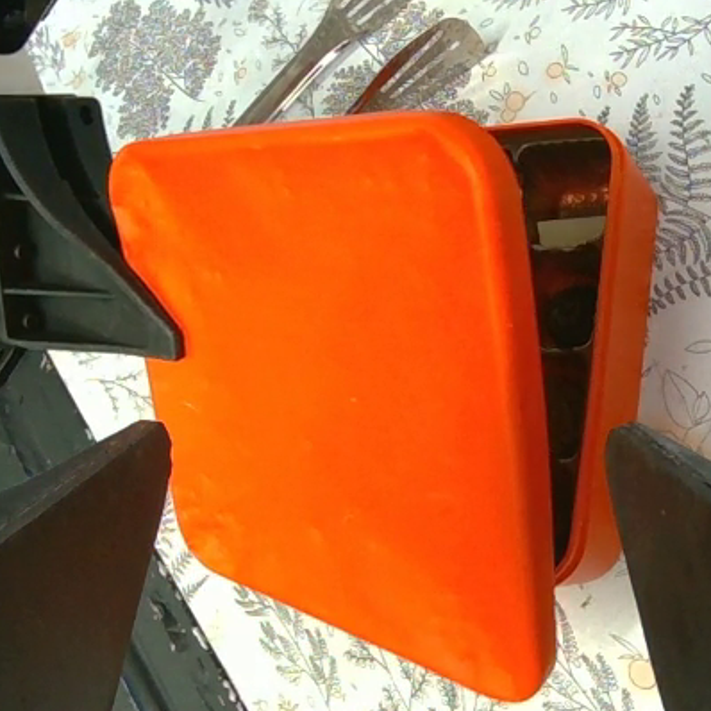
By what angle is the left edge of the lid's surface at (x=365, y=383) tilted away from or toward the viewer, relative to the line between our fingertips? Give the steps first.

Normal (right, down, forward): (-0.69, 0.33, -0.65)
Line between the fingertips: (1.00, -0.01, -0.06)
Result: 41 degrees away

